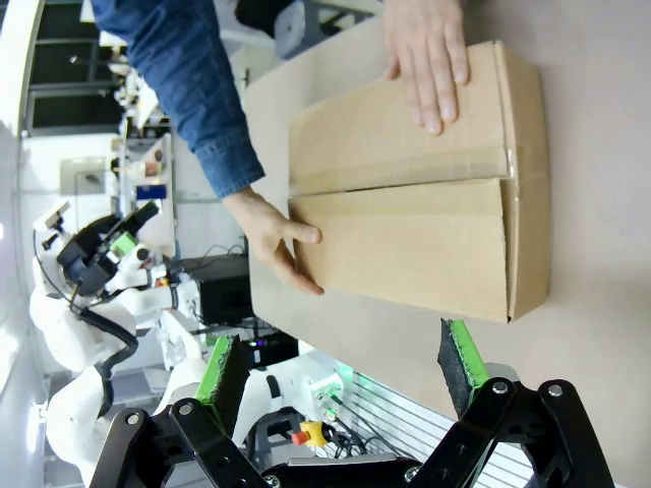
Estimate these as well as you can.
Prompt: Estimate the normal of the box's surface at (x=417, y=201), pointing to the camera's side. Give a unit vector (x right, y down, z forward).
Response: [-0.81, 0.08, -0.58]

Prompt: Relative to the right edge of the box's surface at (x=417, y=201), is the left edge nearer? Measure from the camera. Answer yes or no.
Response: No.

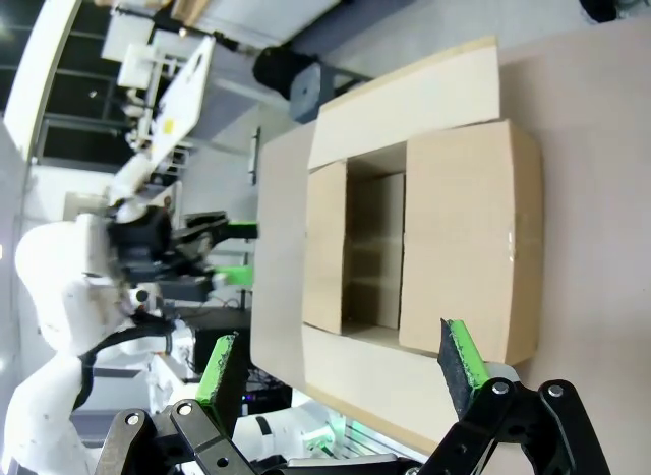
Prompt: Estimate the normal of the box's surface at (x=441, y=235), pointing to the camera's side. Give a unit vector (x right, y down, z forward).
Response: [-0.80, -0.09, -0.59]

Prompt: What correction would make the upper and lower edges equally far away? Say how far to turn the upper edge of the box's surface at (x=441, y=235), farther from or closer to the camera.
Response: Turn it closer to the camera by 7°.

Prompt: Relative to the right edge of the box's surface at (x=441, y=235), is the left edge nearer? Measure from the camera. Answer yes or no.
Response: No.

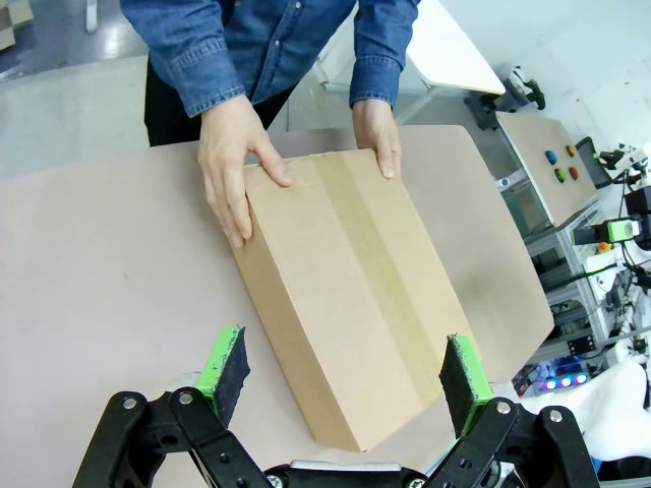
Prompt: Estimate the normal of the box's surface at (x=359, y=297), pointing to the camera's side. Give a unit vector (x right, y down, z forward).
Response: [0.47, -0.36, -0.81]

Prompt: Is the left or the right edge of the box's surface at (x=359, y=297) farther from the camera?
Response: The right edge.

